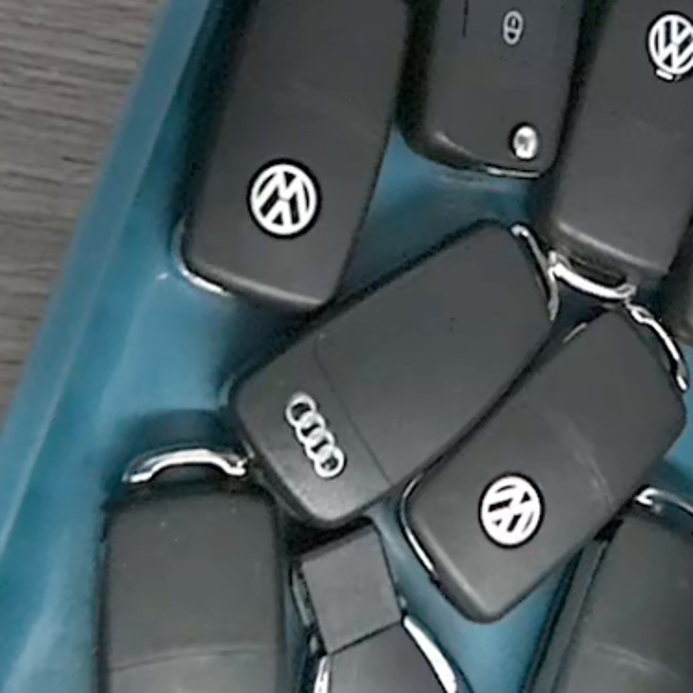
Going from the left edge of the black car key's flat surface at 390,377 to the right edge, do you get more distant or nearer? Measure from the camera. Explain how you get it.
Normal (right, down, forward): [0.30, -0.06, -0.95]
Result: More distant.
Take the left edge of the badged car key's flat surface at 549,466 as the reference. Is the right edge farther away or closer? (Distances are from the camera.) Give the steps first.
Normal (right, down, forward): [0.33, 0.02, -0.94]
Result: Farther away.
